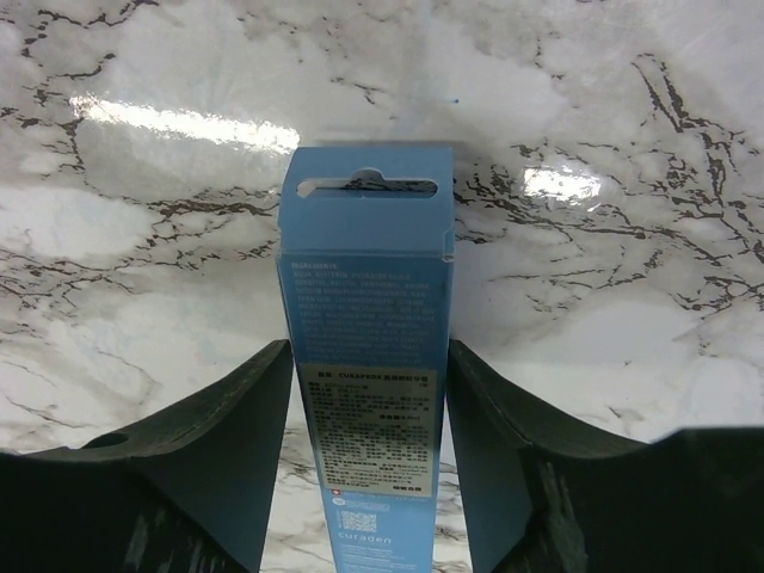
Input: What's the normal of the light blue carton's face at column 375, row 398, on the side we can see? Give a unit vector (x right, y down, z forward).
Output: [-0.11, 0.55, -0.83]
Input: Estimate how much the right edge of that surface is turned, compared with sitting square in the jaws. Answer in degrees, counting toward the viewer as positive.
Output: 6
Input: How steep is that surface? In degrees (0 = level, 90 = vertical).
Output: 2°
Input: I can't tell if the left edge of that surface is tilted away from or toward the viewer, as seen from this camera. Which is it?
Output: away
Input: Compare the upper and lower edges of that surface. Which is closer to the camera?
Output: upper
